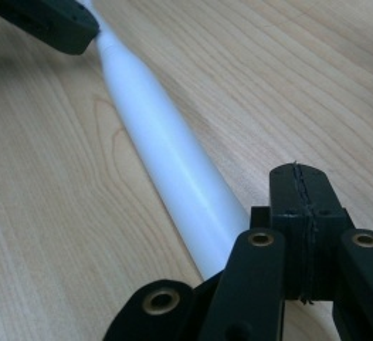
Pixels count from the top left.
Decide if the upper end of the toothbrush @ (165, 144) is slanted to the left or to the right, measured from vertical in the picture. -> To the left.
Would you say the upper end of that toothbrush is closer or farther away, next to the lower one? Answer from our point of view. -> Farther away.
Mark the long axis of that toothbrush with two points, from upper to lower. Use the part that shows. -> (84, 0) and (232, 262)
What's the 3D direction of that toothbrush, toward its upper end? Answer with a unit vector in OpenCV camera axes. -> [-0.41, -0.73, 0.54]
